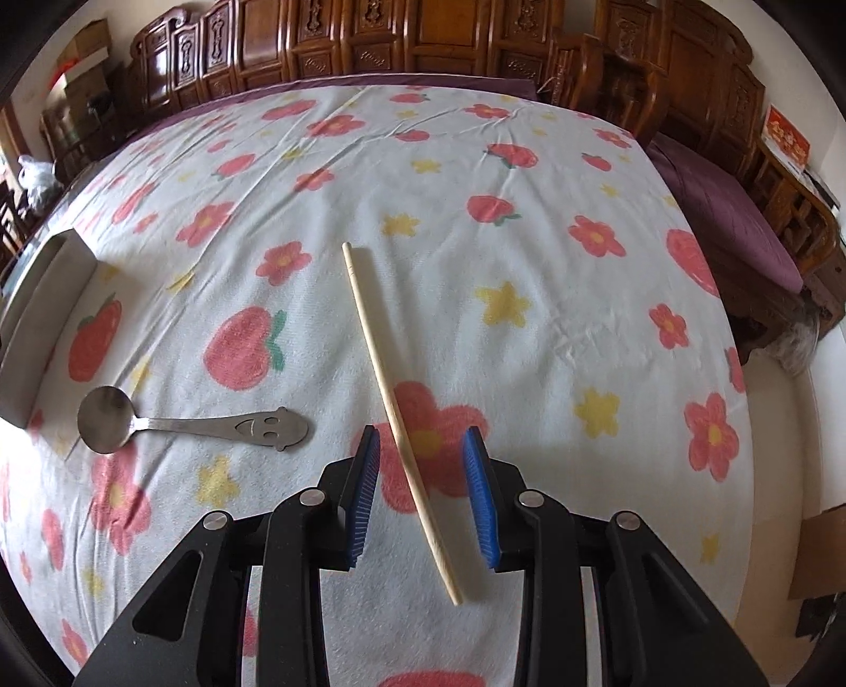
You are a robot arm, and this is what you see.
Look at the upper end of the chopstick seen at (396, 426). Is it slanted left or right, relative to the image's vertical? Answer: left
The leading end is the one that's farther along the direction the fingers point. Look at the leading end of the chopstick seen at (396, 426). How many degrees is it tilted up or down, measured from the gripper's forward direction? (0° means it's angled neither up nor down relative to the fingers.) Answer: 48° up
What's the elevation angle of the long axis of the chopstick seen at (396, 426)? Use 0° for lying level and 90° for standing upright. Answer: 0°
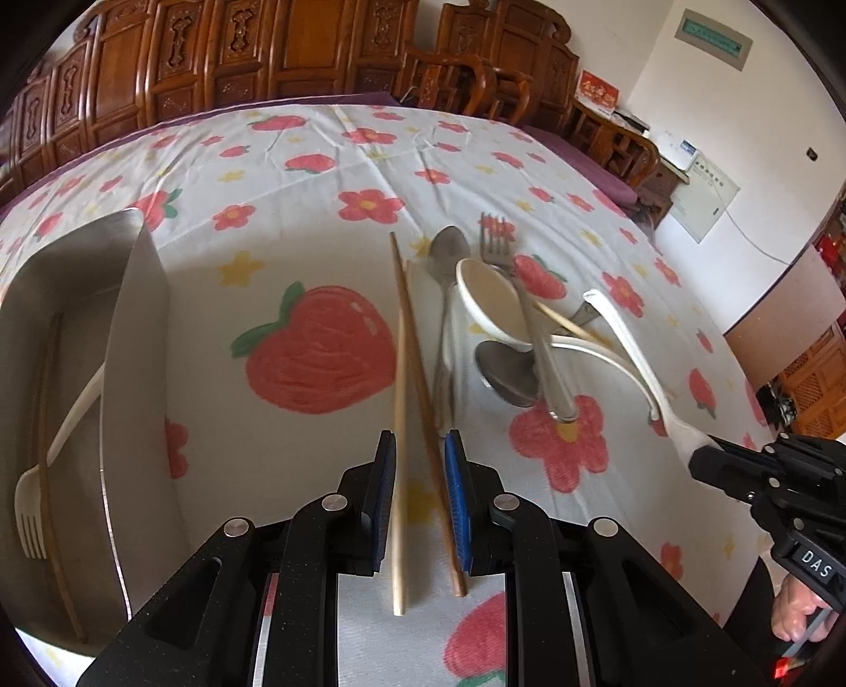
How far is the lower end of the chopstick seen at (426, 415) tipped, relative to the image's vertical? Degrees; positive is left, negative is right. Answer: -11
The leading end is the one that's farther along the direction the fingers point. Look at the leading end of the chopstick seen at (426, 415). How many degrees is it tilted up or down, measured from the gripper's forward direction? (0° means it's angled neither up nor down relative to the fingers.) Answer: 44° up
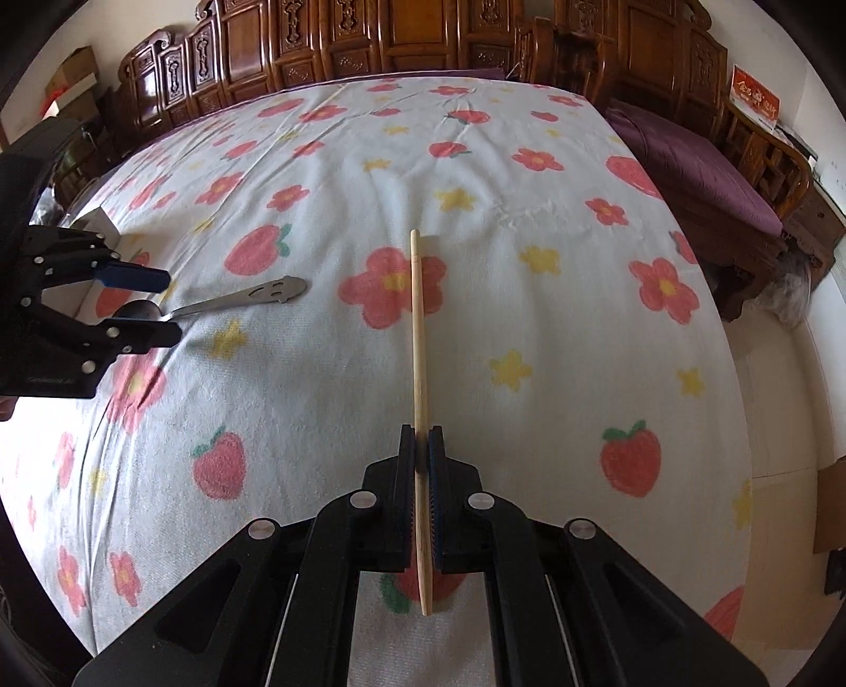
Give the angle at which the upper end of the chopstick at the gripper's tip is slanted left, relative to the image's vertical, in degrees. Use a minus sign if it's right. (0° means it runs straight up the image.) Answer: 1
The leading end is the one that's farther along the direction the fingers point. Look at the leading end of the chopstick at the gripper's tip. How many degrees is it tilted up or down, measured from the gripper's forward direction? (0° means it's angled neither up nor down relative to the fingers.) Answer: 47° up
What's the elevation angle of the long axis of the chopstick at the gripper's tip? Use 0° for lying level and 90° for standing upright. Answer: 0°
